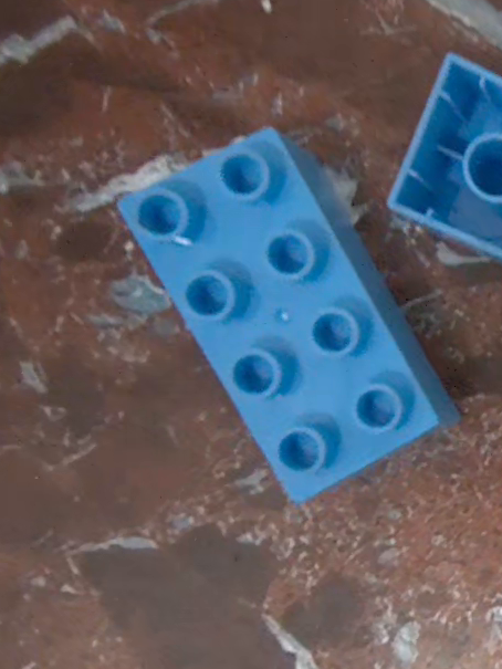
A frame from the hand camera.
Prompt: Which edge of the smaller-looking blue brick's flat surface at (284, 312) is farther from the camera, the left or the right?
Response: left

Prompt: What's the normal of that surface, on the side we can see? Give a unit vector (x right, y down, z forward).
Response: [-0.39, -0.05, -0.92]

